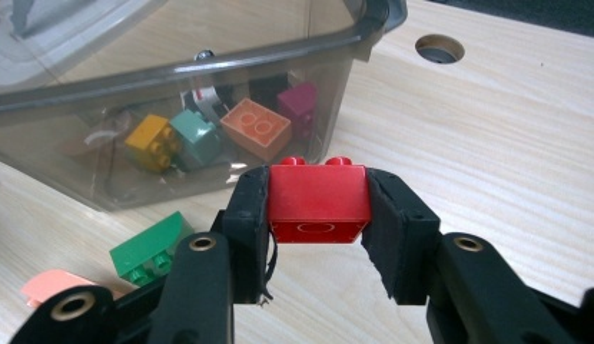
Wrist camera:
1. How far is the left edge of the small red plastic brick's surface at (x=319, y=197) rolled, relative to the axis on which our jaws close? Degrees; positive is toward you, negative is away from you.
-2
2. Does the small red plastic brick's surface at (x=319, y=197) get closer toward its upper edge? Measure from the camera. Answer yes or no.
No
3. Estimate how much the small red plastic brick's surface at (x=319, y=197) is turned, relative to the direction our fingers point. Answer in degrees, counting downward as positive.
-43
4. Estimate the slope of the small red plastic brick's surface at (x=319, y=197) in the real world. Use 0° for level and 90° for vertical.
6 deg
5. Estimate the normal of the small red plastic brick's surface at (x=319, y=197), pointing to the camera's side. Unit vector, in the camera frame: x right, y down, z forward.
(-0.01, -0.43, -0.90)
